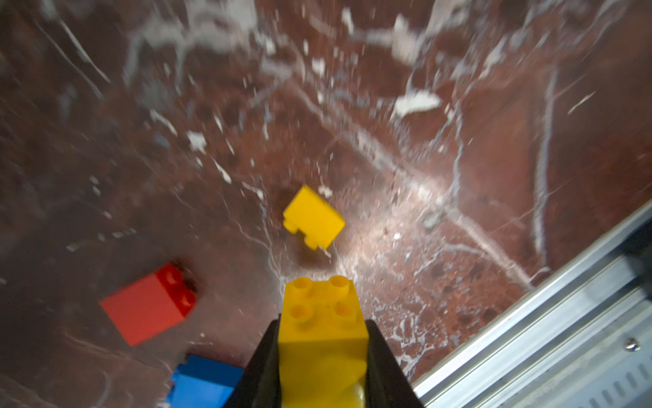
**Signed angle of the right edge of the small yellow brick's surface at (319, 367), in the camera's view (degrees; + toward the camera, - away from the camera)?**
-1

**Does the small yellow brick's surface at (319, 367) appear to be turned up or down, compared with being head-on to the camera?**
down

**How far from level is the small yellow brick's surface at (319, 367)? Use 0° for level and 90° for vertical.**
5°

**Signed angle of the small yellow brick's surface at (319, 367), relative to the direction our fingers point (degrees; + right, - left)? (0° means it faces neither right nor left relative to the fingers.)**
1

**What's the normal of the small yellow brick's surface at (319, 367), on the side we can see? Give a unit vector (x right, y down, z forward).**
[0.04, 0.10, -0.99]

